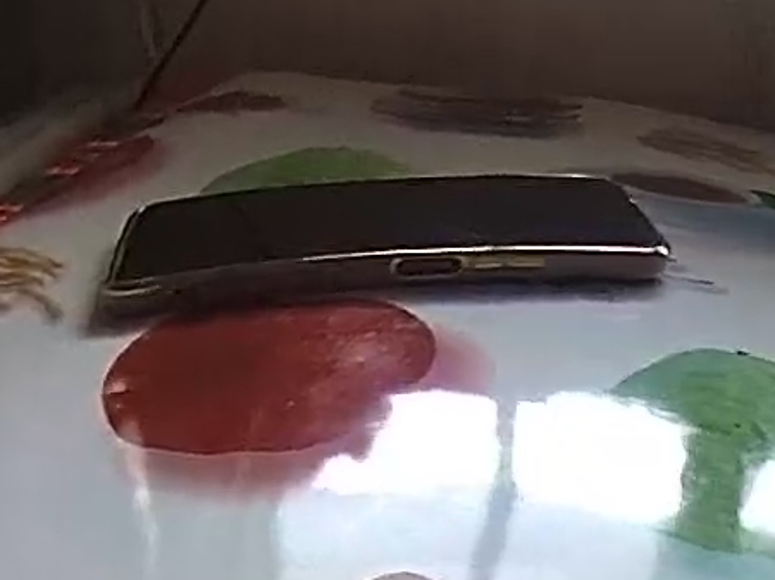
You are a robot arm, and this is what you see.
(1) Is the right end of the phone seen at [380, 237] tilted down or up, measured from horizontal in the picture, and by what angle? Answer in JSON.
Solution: {"direction": "up", "degrees": 5}
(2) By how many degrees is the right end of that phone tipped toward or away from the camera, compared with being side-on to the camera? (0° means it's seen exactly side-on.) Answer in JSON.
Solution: {"direction": "away", "degrees": 6}
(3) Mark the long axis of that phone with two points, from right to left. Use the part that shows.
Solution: [671, 232] and [92, 279]
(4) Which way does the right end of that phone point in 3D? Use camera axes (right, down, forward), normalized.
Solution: x=0.99, y=-0.04, z=0.10
